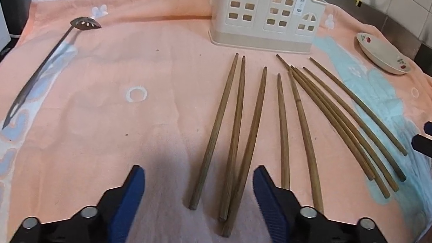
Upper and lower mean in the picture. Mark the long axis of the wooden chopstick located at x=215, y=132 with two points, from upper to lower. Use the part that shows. x=236, y=53 and x=191, y=209
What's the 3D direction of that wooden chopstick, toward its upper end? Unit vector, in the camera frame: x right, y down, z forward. (0.21, -0.71, 0.67)
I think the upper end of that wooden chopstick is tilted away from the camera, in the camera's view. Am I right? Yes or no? yes
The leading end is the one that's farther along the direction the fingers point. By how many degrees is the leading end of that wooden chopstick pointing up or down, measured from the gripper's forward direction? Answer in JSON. {"direction": "up", "degrees": 31}
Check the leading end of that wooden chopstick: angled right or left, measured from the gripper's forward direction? right
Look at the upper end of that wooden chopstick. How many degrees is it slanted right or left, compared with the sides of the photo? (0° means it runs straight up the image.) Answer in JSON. {"direction": "right", "degrees": 16}
